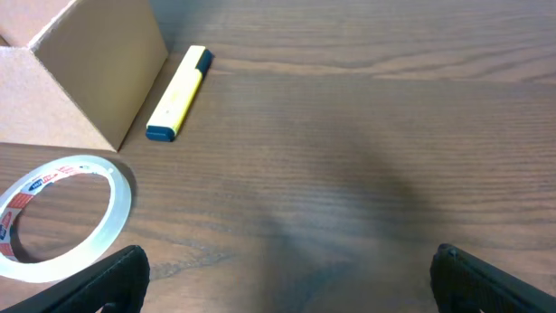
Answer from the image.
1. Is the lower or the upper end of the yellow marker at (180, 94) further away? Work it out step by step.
Ends: upper (205, 47); lower (155, 141)
Axis, lower to upper (right, down, forward): [0.19, -0.81, 0.55]
Result: upper
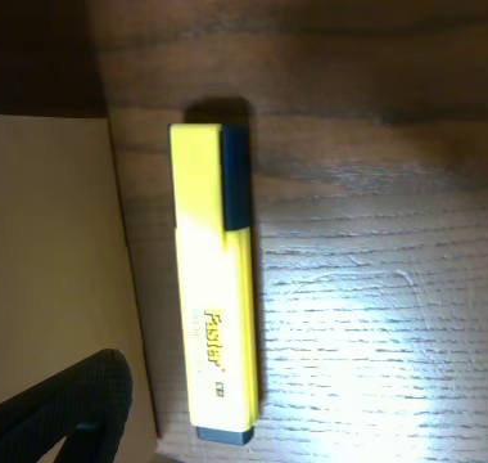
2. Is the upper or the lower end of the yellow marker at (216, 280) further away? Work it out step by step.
Ends: upper (211, 124); lower (223, 447)
Axis, lower to upper (right, down, forward): [-0.02, -0.96, -0.27]
Result: lower
